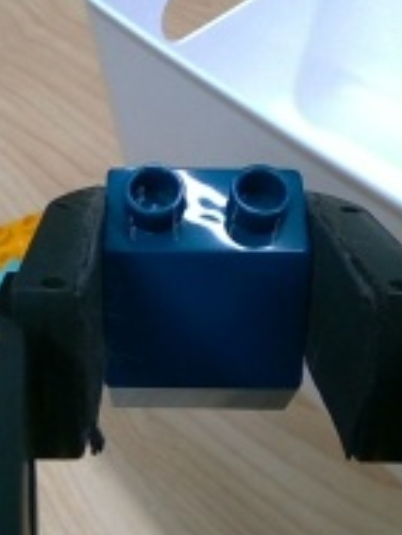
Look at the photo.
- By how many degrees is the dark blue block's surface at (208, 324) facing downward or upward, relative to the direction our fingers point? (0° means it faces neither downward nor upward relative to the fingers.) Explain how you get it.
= Normal (right, down, forward): [0.01, 0.41, -0.91]
Fingers: [-0.08, -0.38, 0.92]
Result: down by 2°
